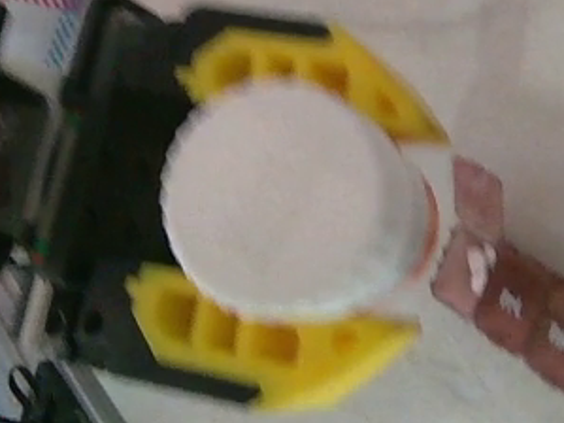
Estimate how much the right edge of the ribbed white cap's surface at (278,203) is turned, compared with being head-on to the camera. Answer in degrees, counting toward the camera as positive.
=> 11
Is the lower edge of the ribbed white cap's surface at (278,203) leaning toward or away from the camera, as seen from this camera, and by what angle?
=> 4 deg toward
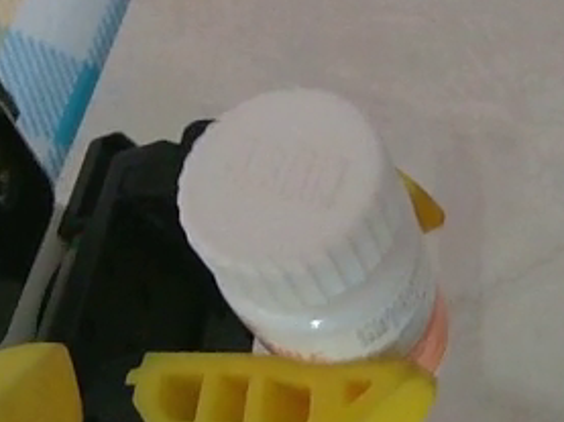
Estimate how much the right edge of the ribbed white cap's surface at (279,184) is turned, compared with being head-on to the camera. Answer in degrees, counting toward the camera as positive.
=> 17
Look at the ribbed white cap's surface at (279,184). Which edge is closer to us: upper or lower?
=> lower
